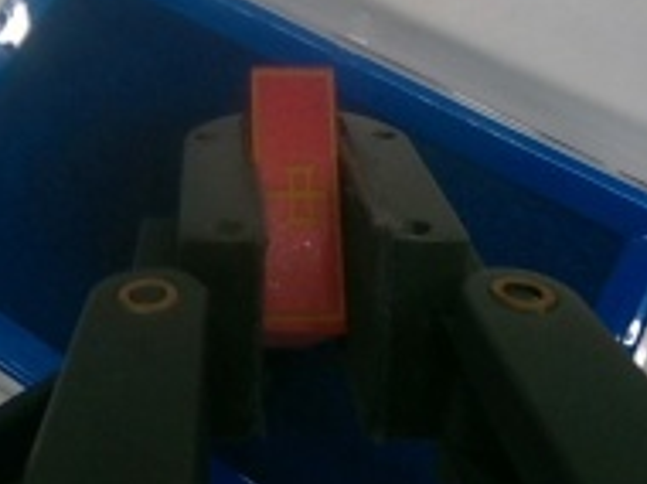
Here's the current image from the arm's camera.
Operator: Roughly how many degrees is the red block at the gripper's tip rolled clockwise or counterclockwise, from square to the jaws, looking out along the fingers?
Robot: 1° CCW
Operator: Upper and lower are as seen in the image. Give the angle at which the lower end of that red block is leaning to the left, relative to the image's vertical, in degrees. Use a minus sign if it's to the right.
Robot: -3
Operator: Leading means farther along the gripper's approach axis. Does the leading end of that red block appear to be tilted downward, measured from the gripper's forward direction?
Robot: no
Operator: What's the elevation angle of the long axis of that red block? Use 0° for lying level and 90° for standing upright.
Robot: 4°
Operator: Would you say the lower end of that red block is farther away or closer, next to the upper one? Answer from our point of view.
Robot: closer
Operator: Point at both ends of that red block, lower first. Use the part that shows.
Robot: (307, 345) and (292, 67)
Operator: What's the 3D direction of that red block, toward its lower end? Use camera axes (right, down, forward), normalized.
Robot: (0.06, 0.97, -0.26)
